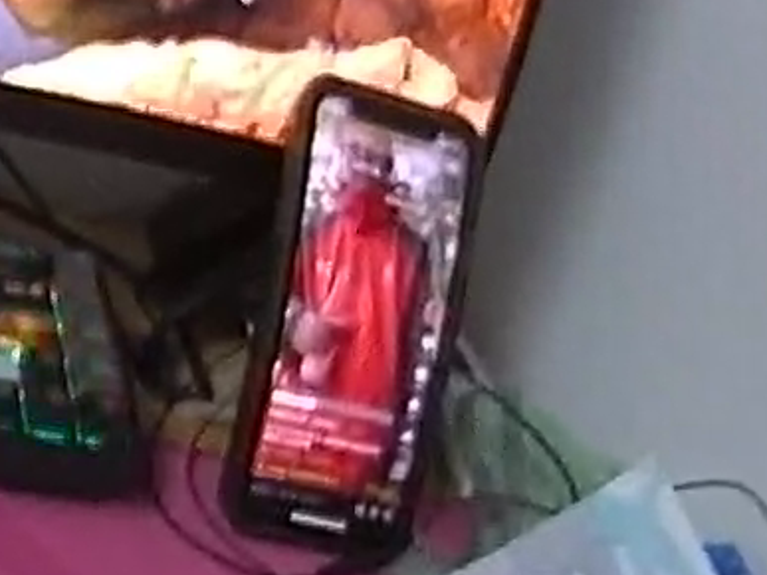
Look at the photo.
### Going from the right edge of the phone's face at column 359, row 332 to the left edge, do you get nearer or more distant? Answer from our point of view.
Nearer.

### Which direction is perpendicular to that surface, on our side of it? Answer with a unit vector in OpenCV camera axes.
(0.46, 0.13, -0.88)

